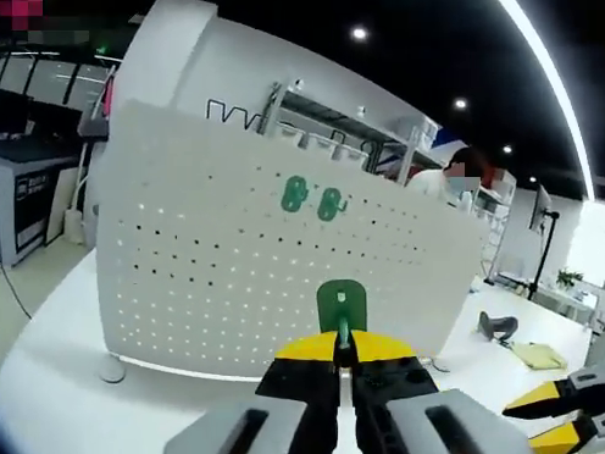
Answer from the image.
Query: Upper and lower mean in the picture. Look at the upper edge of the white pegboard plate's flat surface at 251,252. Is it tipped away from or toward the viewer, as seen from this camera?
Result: Toward
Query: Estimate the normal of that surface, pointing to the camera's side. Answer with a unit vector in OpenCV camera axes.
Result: (0.30, 0.26, -0.92)
